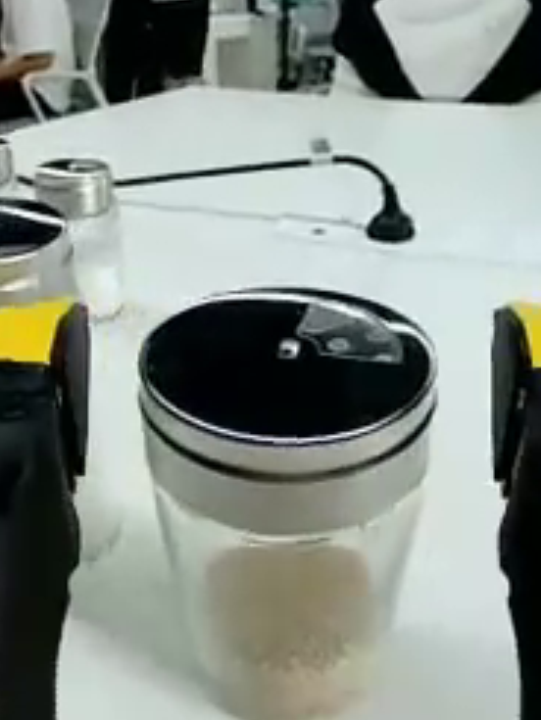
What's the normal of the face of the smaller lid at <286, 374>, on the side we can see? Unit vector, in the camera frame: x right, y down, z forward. x=-0.02, y=-0.82, z=-0.58
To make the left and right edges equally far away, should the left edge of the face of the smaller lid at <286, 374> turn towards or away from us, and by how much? turn it 1° towards us
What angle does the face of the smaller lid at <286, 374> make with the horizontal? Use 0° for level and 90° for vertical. 1°
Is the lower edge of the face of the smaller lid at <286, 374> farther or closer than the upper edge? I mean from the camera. closer
